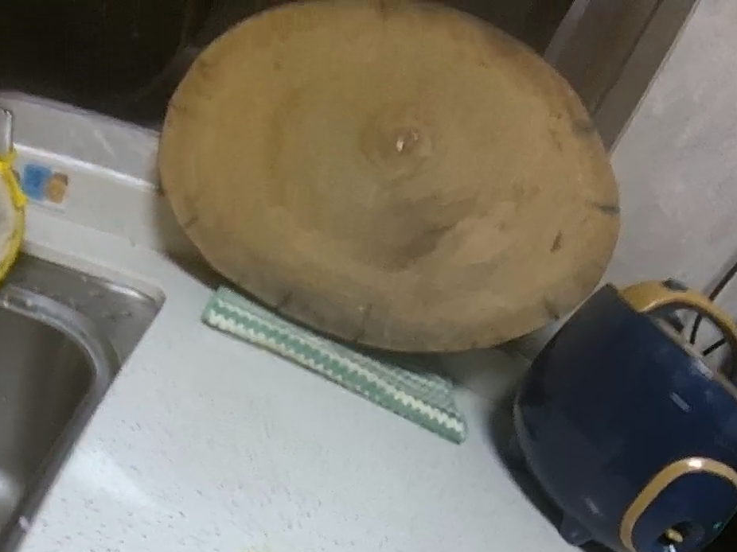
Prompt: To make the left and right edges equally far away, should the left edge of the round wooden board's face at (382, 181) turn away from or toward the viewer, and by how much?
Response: turn it 7 degrees away from the viewer

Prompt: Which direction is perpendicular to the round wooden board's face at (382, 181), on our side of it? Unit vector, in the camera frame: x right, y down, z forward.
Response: (0.09, -0.01, -1.00)

